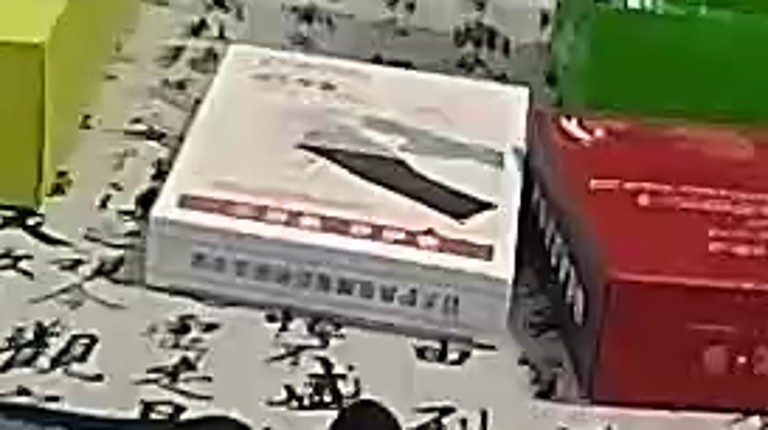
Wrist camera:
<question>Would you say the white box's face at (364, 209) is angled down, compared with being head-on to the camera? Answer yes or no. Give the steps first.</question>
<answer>Normal (right, down, forward): x=0.13, y=-0.89, z=-0.43
Result: No</answer>
